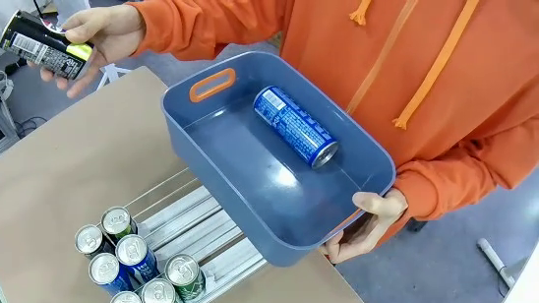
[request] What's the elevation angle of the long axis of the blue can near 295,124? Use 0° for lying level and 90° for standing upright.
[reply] 2 degrees.
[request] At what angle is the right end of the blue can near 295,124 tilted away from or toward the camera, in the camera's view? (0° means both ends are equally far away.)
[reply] 23 degrees toward the camera.
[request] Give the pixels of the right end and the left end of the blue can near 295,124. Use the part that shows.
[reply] 329,159 and 260,91
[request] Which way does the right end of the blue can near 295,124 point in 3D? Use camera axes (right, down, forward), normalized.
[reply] (0.63, 0.68, -0.38)
